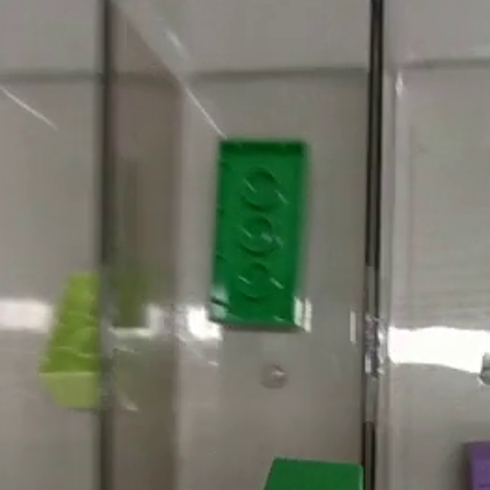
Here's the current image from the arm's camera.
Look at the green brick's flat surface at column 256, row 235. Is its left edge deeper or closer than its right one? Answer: deeper
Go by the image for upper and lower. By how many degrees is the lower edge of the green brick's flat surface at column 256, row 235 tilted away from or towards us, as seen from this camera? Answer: towards us by 10 degrees
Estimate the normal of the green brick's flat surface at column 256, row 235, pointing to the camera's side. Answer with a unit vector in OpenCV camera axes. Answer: [-0.21, -0.15, -0.96]
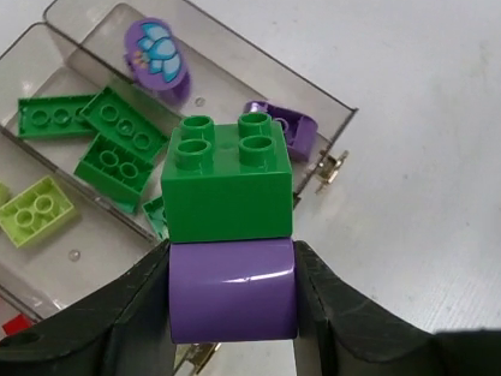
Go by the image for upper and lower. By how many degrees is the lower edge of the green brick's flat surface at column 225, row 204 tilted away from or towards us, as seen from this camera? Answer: away from us by 26 degrees
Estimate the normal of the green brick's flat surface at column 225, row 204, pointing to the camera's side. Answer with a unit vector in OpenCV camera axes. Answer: [-0.01, 0.40, -0.91]
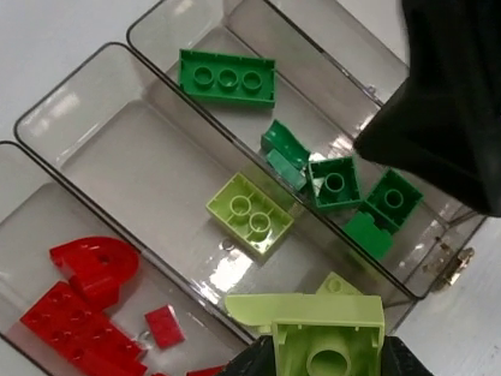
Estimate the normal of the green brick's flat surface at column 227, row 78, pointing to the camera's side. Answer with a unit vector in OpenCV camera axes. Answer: [0.02, -0.29, -0.96]
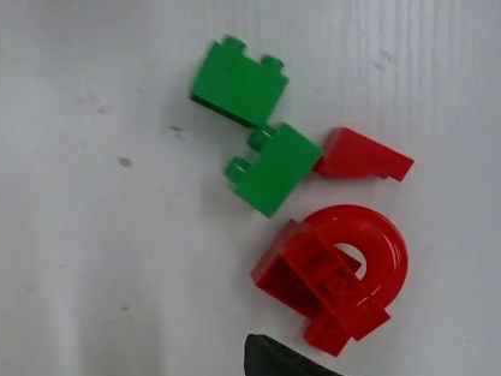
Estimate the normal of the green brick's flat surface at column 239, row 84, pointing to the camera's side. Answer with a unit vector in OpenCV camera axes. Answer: [0.12, 0.06, -0.99]
